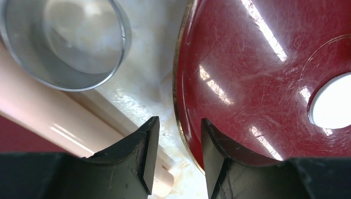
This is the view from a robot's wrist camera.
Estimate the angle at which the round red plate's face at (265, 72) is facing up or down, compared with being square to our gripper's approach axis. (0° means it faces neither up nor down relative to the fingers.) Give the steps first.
Normal (right, down, forward): x=0.06, y=0.39, z=-0.92
Fingers: x=0.01, y=-0.76, z=0.65
Result: Up by 27°.

